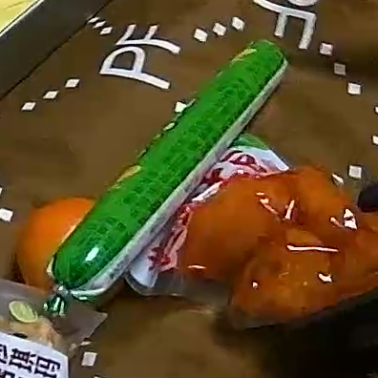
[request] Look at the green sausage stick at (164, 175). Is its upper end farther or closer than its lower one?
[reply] Farther
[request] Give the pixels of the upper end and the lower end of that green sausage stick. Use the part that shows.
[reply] (278, 47) and (49, 302)
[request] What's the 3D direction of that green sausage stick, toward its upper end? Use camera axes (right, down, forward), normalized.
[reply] x=0.50, y=-0.58, z=0.65
